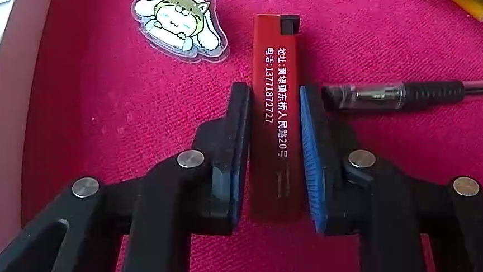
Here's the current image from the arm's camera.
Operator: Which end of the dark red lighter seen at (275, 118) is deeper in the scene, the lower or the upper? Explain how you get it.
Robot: Ends: upper (275, 14); lower (275, 221)
Axis, lower to upper (right, down, forward): (0.04, -0.98, 0.21)
Result: The upper end
